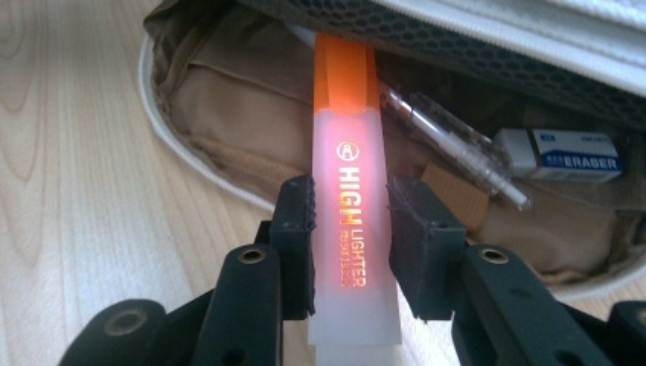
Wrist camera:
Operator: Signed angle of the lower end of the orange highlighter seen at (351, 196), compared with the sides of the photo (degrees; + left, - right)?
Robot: -3
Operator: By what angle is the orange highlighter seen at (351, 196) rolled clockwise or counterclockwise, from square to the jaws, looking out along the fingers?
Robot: 1 degree counterclockwise
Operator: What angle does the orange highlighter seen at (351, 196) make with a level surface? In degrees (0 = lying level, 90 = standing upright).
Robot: 2 degrees
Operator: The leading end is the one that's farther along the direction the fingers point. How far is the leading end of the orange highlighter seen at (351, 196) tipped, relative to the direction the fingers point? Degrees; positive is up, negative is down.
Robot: 48
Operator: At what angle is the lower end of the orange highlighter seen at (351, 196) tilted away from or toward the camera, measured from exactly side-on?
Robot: 28 degrees toward
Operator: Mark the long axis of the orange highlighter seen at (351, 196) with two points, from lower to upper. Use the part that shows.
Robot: (360, 365) and (341, 33)
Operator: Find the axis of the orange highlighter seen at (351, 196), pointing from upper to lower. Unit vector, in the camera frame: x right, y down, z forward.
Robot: (0.02, 0.91, -0.41)
